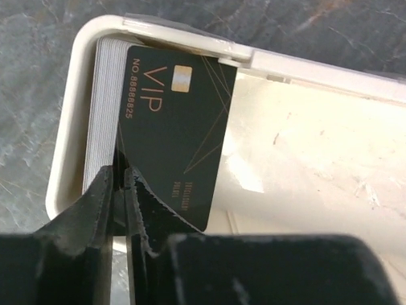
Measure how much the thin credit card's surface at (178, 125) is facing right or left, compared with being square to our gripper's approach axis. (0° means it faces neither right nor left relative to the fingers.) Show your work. Normal (right, down, forward): (0.34, 0.26, -0.90)
Fingers: (-0.14, -0.81, 0.57)
Result: right by 9 deg
